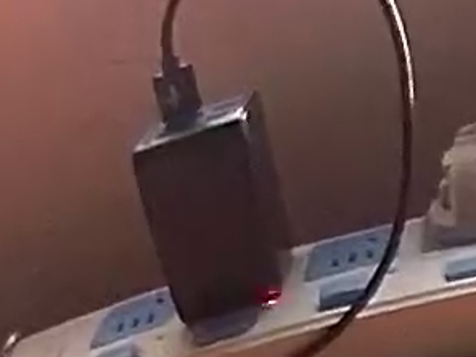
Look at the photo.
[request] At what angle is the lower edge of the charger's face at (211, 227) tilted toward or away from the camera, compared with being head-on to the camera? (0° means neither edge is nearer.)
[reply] 21 degrees away from the camera
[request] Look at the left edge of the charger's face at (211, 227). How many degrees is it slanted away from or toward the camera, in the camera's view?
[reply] 4 degrees away from the camera
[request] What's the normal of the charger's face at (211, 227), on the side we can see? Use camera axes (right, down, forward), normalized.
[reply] (-0.05, 0.32, -0.95)
